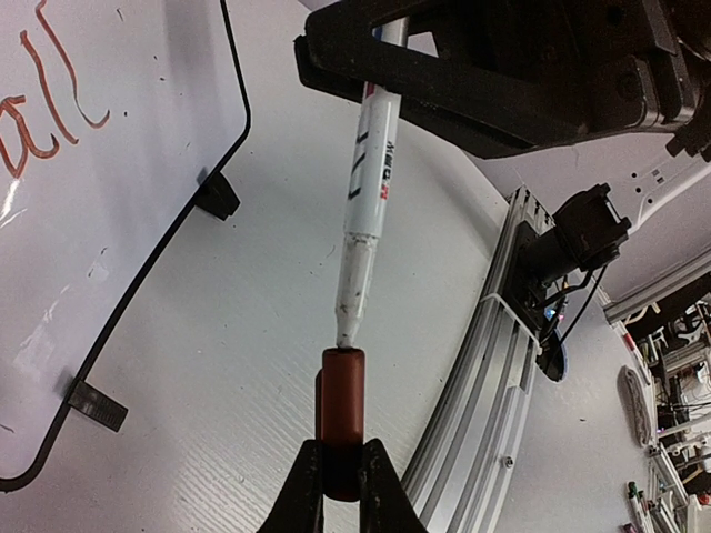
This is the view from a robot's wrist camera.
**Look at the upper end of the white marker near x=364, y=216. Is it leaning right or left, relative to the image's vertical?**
Right

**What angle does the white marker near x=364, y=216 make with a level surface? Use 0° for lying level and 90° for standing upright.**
38°

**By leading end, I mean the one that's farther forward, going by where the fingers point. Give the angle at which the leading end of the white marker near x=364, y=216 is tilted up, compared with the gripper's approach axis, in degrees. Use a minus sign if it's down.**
69

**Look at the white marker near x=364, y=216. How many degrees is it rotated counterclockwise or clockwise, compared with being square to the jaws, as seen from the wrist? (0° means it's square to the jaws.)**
9° clockwise

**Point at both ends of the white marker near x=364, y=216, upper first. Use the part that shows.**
x=383, y=85 and x=345, y=347

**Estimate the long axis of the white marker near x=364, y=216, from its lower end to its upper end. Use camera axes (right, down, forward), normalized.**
(0.15, -0.98, -0.09)

